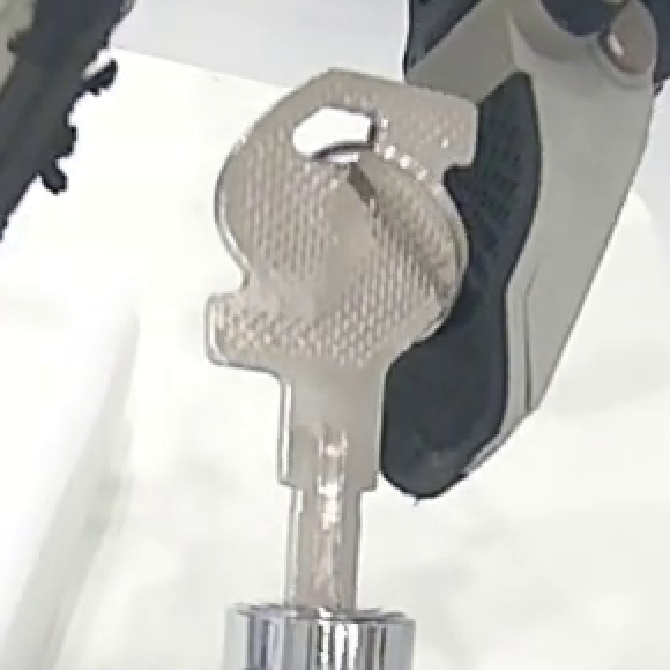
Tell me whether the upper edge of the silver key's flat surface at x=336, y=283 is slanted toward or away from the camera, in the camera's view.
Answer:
away from the camera
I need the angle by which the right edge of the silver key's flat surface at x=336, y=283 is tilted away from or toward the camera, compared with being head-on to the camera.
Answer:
away from the camera by 10°
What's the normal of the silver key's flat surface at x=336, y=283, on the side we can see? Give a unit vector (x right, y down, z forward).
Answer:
x=0.17, y=-0.18, z=-0.97
